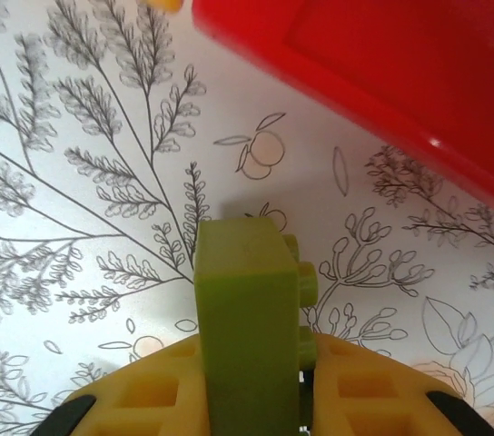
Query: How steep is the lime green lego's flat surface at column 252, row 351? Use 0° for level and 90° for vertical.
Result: 1 degree
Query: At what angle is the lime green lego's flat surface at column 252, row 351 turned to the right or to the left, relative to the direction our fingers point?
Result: 5 degrees right
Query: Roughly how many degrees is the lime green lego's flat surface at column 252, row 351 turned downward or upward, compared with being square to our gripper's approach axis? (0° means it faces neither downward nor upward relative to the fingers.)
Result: 8 degrees up
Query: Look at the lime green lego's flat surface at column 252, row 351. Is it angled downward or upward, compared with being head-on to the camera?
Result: Down
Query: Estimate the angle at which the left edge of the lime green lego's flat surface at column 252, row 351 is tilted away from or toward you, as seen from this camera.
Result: 6 degrees toward
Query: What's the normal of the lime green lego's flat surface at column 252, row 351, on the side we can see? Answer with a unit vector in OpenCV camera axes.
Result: x=0.07, y=0.29, z=-0.95
